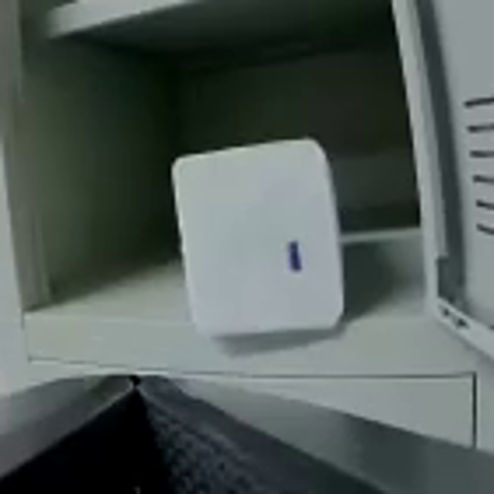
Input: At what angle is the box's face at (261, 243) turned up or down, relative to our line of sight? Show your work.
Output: Normal (right, down, forward): x=-0.15, y=0.23, z=-0.96
Result: 13° down
